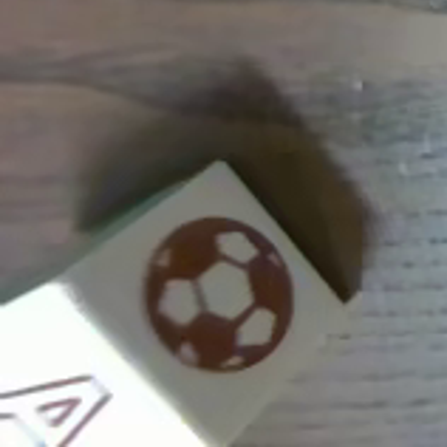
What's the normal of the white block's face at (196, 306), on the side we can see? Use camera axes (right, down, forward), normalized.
[0.61, -0.32, -0.73]
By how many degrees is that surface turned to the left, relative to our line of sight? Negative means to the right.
-38
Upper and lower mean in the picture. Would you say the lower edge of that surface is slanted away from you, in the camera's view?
Nope.
